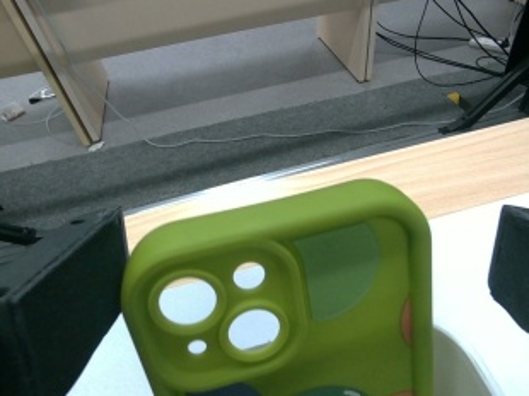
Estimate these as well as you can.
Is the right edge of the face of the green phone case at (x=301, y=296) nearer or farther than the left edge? Farther
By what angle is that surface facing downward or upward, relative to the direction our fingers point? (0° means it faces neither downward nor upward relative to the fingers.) 2 degrees down
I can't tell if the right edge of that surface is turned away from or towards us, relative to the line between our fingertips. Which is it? Away
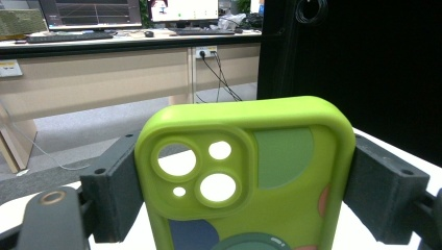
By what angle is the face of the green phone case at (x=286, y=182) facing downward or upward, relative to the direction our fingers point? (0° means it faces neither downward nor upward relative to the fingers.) 3 degrees down
